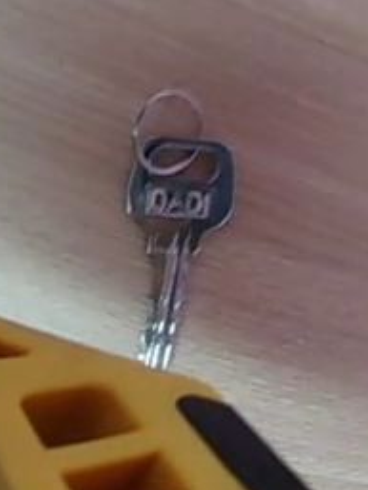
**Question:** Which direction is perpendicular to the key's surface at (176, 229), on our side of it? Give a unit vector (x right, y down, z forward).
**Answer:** [0.10, 0.14, -0.99]

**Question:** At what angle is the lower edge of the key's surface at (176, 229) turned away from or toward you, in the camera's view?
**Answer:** away from me by 7°

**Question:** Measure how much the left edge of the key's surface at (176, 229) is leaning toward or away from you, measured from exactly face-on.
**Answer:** toward me by 5°

